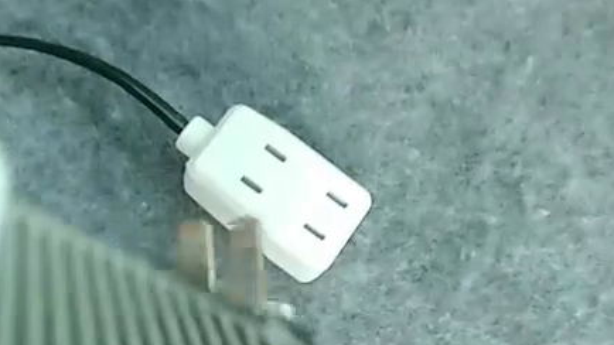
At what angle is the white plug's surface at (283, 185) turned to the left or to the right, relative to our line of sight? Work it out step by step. Normal (right, down, forward): [0.16, -0.32, -0.93]
Result: 8° to the right.
